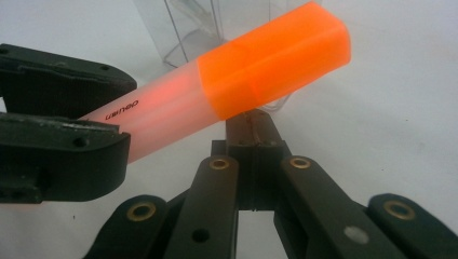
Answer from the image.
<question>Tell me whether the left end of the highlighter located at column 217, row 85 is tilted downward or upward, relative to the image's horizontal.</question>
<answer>Down.</answer>
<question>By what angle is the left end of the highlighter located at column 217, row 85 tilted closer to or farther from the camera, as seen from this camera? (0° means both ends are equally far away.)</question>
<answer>Farther by 9°.</answer>
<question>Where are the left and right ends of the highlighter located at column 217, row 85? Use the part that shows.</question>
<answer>column 96, row 145 and column 344, row 23</answer>
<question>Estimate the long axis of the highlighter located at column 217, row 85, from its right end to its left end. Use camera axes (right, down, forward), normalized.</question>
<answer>x=-0.90, y=0.41, z=0.16</answer>
